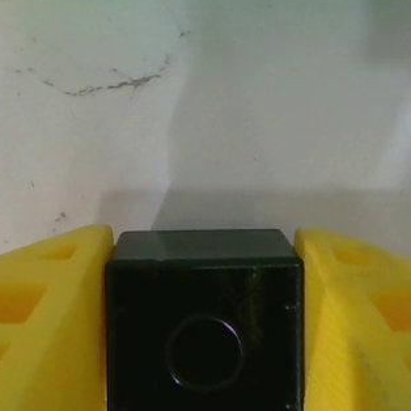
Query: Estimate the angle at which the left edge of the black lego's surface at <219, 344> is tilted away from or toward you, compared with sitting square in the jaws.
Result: Toward by 3°.
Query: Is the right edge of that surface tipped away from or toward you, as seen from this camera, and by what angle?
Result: Away by 4°.
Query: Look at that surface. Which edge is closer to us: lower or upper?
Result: Upper.
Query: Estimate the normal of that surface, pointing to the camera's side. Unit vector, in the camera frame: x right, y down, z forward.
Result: [0.05, 0.23, -0.97]
